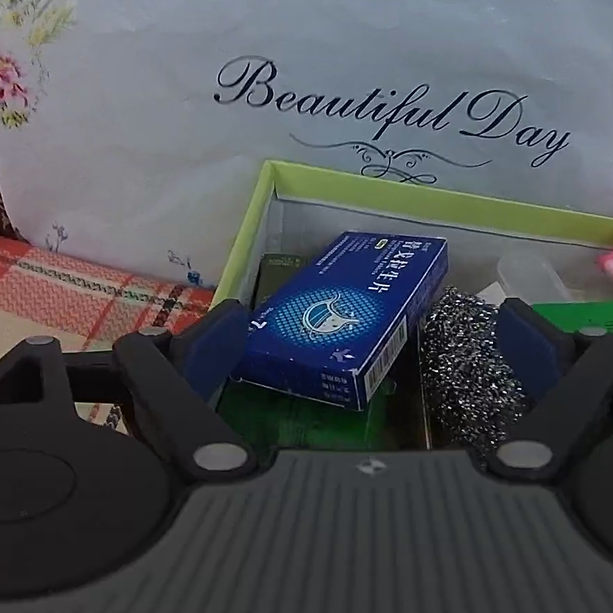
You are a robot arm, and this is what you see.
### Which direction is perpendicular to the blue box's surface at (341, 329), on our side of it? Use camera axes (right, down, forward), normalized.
[-0.08, -0.84, -0.53]

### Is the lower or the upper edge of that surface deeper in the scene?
Upper.

